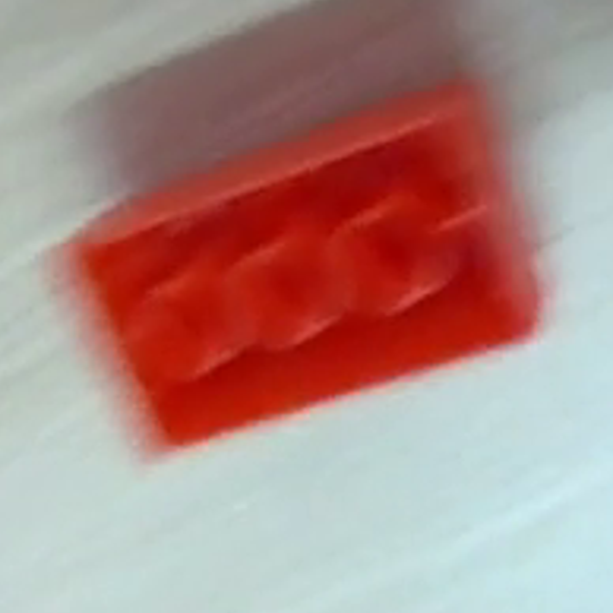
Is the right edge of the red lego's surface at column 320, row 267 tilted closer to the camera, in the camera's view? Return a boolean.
True
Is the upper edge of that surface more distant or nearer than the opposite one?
Nearer.
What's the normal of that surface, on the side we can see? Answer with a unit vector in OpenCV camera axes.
[-0.27, 0.30, -0.92]
